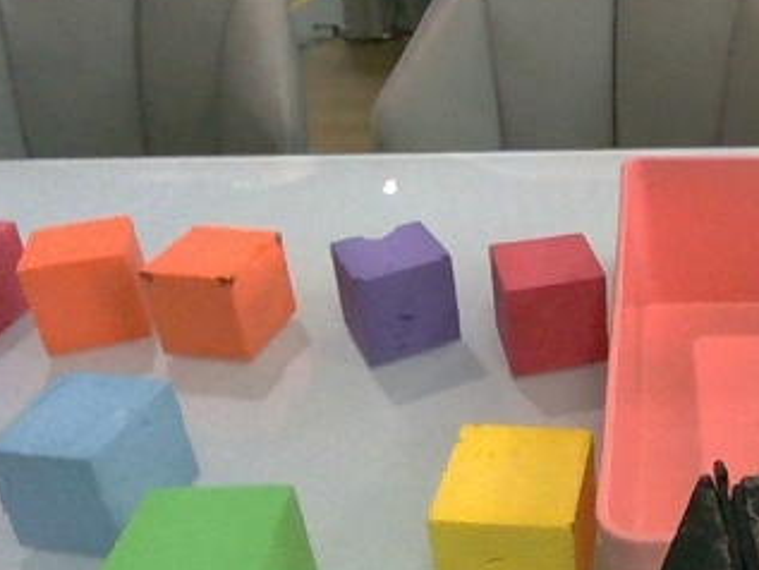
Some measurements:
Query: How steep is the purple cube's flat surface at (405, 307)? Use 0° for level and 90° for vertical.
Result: 88 degrees
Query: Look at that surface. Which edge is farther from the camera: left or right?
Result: Right
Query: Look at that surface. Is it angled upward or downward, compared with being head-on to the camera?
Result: Down
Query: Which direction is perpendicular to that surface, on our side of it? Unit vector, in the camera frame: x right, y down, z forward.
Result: x=0.33, y=0.45, z=-0.83
